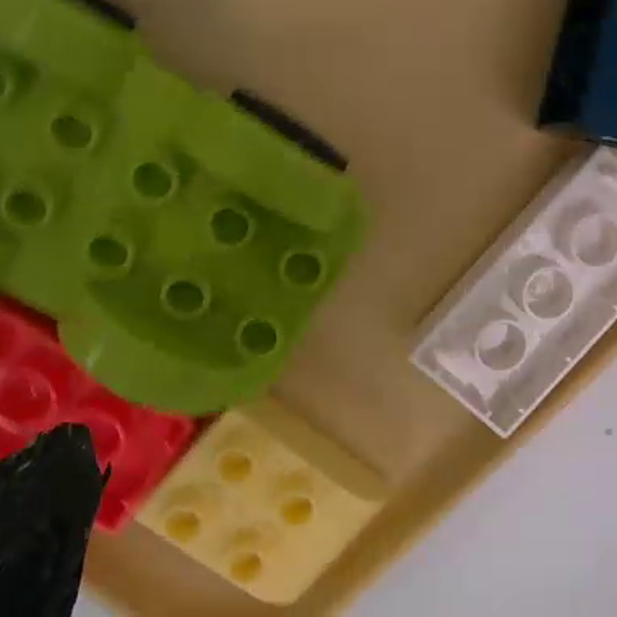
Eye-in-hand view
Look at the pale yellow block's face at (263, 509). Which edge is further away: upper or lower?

Lower

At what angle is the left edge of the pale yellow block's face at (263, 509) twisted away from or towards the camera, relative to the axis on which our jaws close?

8 deg towards

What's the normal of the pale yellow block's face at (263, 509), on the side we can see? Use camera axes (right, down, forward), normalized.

(0.00, 0.28, -0.96)

